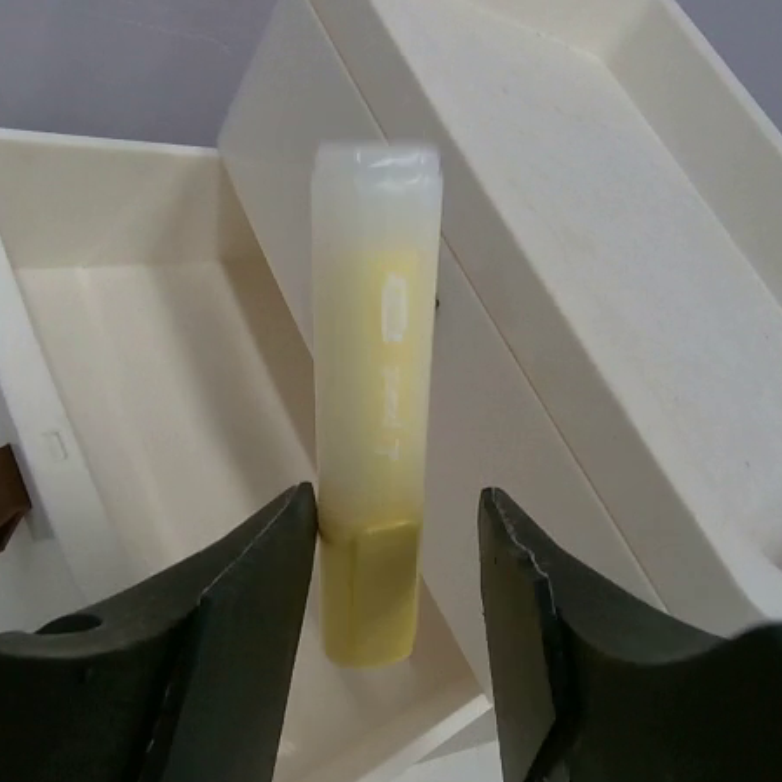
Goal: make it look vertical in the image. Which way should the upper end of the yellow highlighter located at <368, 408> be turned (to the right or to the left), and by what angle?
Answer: 0°
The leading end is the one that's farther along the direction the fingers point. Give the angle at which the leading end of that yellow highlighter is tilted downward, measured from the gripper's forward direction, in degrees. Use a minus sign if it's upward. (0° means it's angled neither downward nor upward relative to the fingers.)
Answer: -57
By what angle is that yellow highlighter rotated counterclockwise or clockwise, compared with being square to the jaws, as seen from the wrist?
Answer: 2° CW
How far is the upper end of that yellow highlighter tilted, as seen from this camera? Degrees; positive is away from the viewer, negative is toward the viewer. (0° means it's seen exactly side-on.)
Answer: -19
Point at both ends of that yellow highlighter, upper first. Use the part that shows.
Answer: <370, 143> and <367, 667>
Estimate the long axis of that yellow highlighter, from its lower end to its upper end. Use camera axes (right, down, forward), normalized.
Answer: [0.02, -0.96, -0.26]
